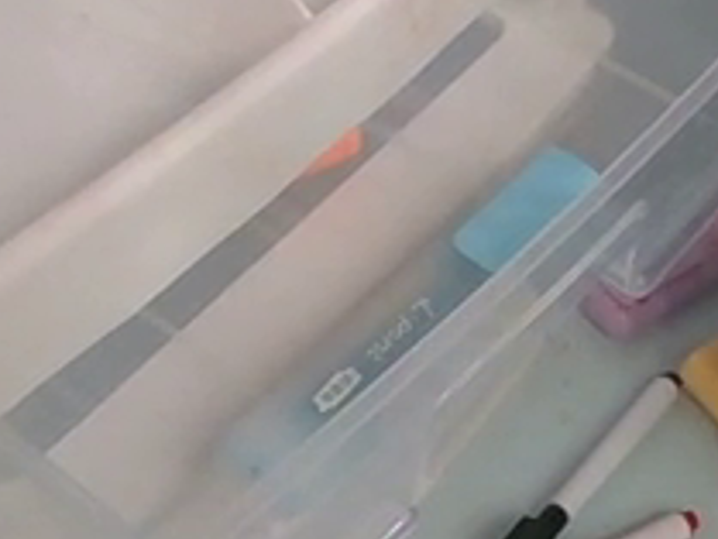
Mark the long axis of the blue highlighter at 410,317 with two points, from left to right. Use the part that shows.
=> 243,471 and 585,157
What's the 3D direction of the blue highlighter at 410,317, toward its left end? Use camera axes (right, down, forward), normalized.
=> x=-0.67, y=0.59, z=-0.45
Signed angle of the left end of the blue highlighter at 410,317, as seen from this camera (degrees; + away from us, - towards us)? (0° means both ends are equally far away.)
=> -28
